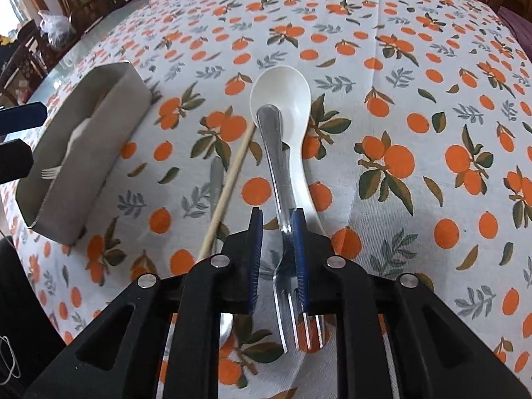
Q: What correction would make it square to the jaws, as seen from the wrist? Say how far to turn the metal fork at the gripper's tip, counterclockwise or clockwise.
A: Turn it 6° clockwise.
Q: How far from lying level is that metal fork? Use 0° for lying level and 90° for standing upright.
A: 6°.
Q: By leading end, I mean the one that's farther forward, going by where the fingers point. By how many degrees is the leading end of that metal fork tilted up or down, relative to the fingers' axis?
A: 49° up.
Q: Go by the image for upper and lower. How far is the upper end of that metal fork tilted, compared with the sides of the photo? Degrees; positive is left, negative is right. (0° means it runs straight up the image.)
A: 5
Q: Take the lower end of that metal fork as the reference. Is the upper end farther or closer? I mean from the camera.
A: Farther.
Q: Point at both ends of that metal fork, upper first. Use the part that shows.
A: 272,104 and 292,351
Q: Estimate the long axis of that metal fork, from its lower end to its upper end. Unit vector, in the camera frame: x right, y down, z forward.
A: (-0.06, -0.96, 0.28)
